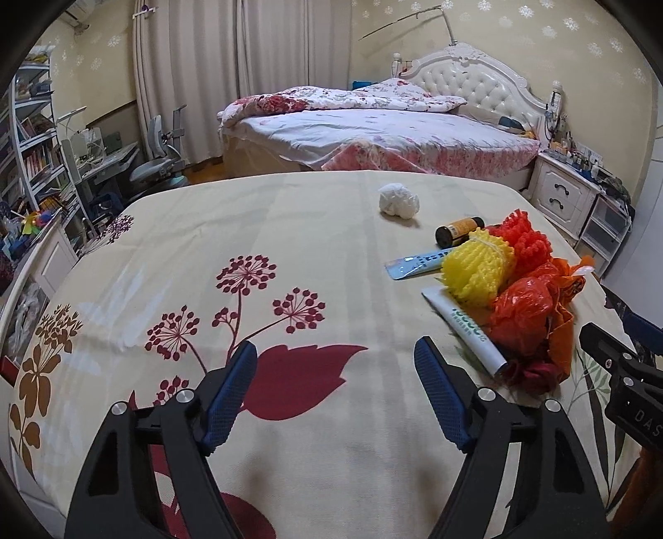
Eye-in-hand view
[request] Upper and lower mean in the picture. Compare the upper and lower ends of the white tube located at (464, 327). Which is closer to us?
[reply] Lower
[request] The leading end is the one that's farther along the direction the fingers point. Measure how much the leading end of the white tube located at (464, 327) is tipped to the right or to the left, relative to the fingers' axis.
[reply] Left by 15°
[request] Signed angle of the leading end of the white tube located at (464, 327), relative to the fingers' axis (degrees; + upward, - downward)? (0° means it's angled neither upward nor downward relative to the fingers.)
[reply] 17
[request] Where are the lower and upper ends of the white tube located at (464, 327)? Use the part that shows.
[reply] (500, 370) and (427, 285)
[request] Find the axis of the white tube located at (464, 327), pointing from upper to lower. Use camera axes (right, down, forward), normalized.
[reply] (0.24, 0.49, -0.84)
